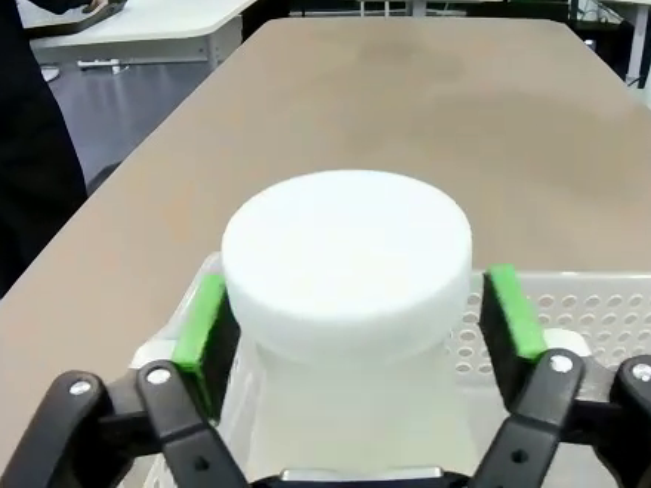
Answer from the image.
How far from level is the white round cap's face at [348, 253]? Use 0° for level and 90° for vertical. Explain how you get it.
Normal (right, down, forward): [-0.07, -0.75, -0.65]
Up: [-0.06, -0.80, -0.59]
Result: 5°
